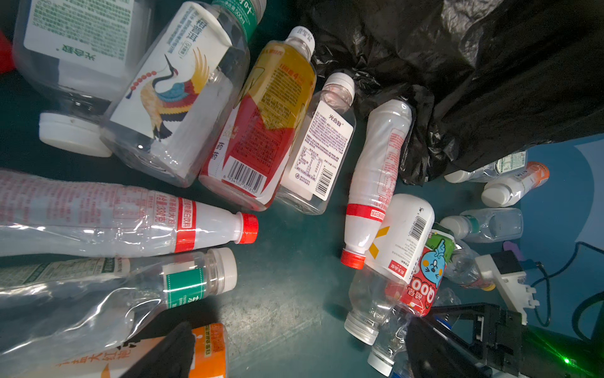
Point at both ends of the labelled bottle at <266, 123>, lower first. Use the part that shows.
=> <232, 201> and <307, 29>
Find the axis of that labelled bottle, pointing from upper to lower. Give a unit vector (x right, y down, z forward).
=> (-0.35, 0.89, -0.28)
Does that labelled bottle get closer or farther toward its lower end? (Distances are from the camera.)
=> Closer.
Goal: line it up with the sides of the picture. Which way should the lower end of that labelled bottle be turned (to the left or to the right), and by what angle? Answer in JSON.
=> {"turn": "right", "degrees": 24}
